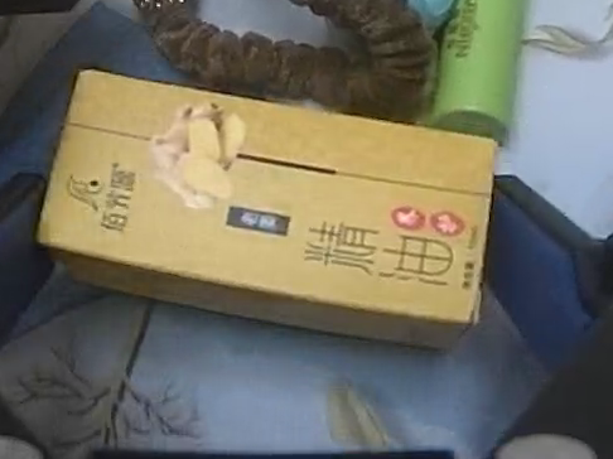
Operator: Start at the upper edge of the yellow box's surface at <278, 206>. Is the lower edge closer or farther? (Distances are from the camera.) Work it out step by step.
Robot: Normal (right, down, forward): [0.03, -0.21, -0.98]
Result: closer
